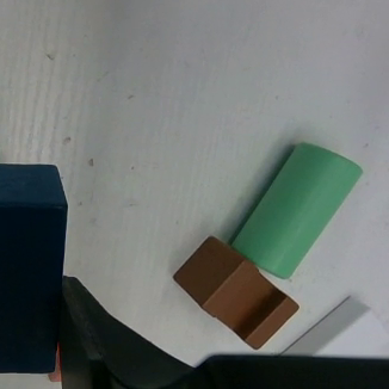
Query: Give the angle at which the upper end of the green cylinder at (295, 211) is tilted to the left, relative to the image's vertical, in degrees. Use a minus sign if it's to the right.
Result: -35
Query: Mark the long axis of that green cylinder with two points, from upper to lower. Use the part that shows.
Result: (335, 153) and (257, 265)
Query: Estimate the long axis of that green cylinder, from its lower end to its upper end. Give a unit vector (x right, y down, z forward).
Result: (0.52, -0.86, -0.01)
